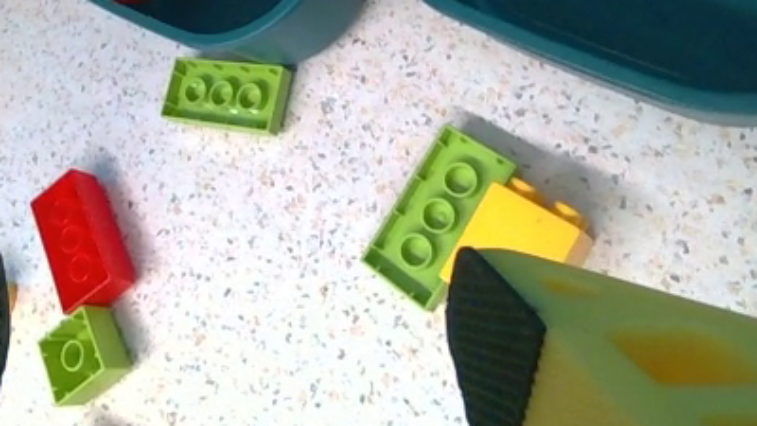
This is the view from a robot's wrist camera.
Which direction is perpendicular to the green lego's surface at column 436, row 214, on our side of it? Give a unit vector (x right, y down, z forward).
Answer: (-0.41, -0.15, -0.90)
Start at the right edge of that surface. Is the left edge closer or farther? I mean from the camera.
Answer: farther
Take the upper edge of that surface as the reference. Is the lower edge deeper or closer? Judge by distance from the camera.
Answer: closer
